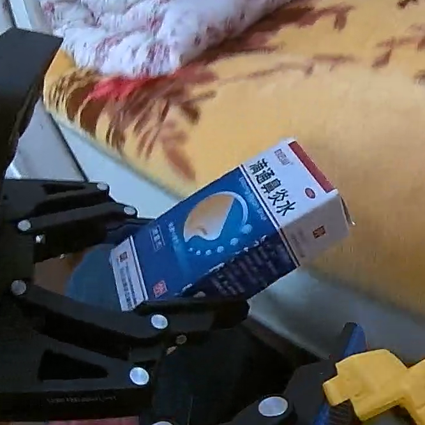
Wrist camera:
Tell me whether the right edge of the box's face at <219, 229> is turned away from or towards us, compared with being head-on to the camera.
Towards us.
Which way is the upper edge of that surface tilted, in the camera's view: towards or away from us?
Away from us.
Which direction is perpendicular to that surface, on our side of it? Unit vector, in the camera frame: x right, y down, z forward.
x=-0.42, y=-0.59, z=-0.69
